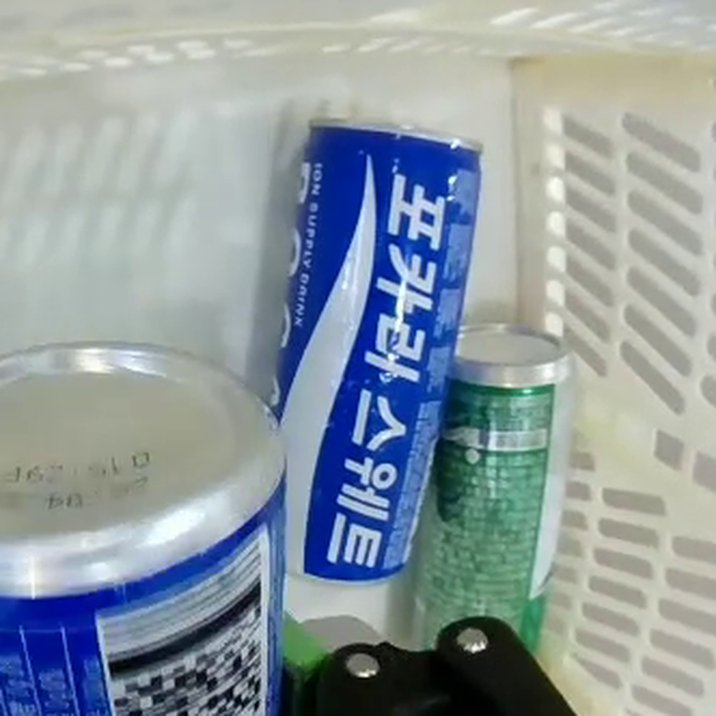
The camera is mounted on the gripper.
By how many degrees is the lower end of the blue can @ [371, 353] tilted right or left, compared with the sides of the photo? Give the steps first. Ends: lower [348, 581]; upper [378, 123]
Result: Left by 4°
